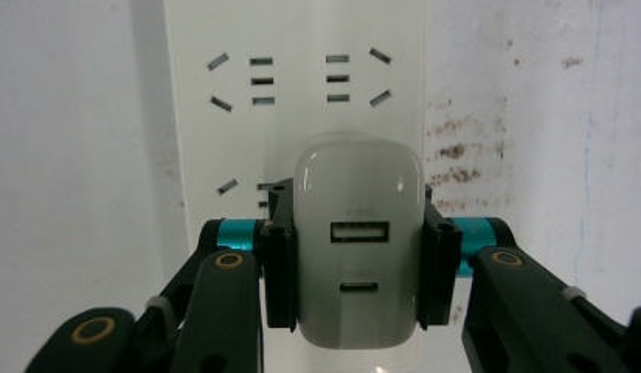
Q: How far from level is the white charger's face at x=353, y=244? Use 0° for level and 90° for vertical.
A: 2°
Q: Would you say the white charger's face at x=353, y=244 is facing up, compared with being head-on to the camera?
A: Nope
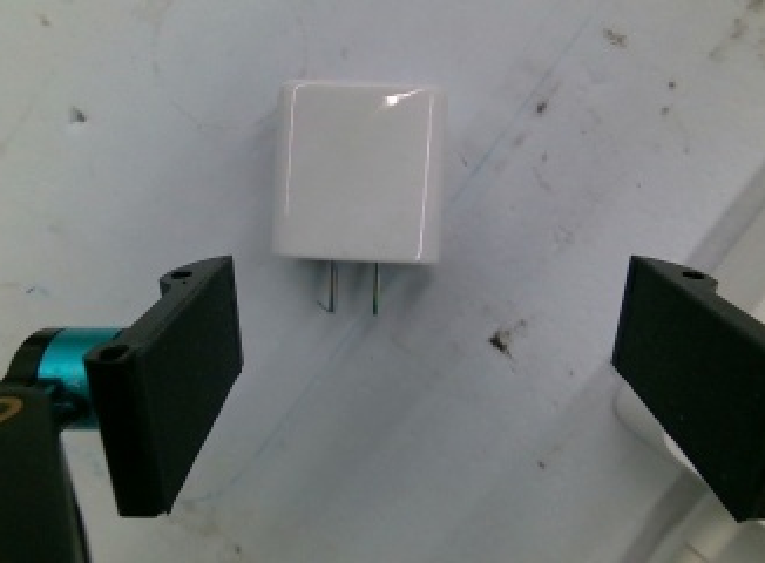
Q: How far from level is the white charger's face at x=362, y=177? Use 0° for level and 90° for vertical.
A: 2°
